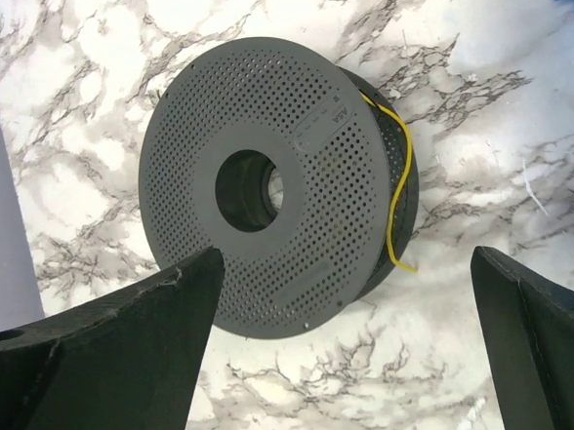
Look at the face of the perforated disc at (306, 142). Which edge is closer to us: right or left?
Right
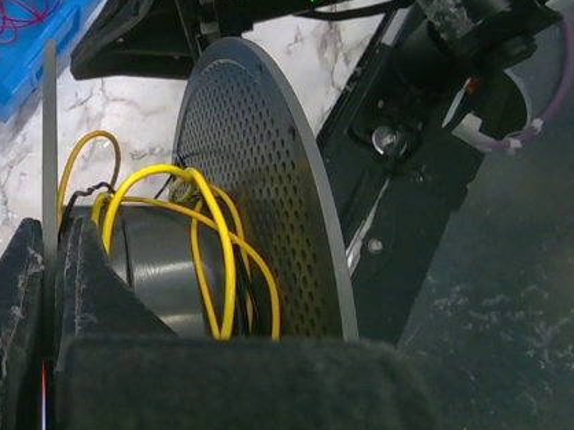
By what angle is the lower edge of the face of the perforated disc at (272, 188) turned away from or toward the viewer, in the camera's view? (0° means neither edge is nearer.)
Toward by 2°
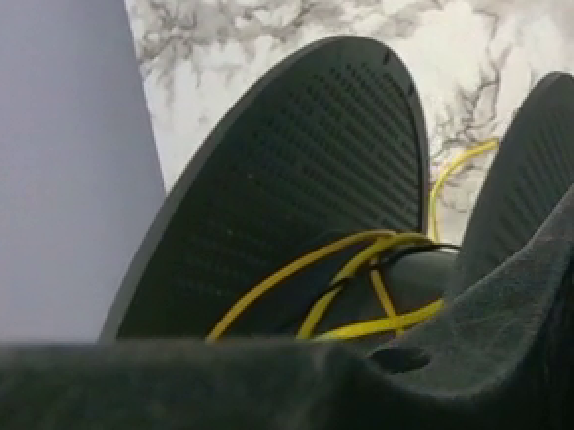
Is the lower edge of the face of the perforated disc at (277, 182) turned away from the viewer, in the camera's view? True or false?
True
